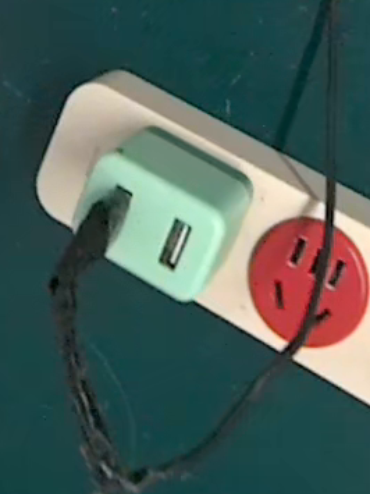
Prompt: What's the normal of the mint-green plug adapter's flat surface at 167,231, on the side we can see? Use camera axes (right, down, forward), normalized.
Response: x=-0.15, y=0.28, z=-0.95

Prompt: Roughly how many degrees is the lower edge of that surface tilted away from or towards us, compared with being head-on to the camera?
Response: 15 deg away.

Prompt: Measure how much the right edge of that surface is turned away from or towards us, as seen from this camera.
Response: 10 deg towards.

